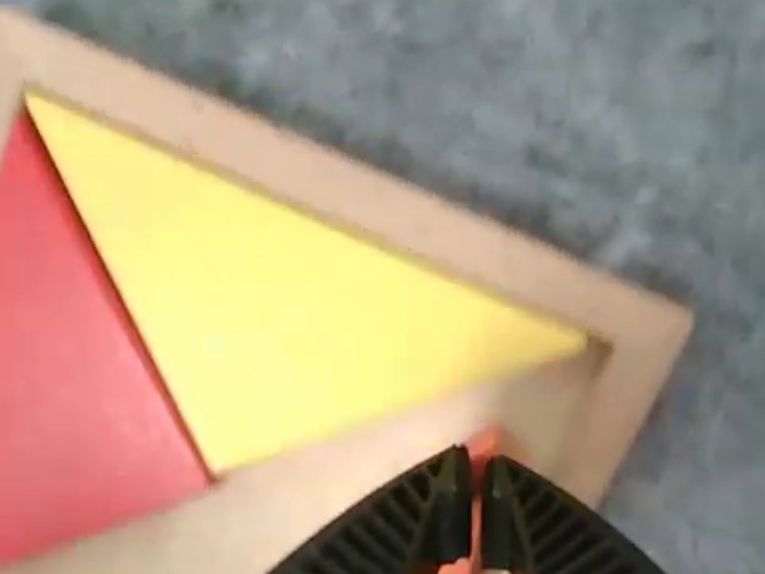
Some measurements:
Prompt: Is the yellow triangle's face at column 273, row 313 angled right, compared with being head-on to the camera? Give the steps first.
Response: Normal (right, down, forward): (-0.21, 0.14, -0.97)
Result: no

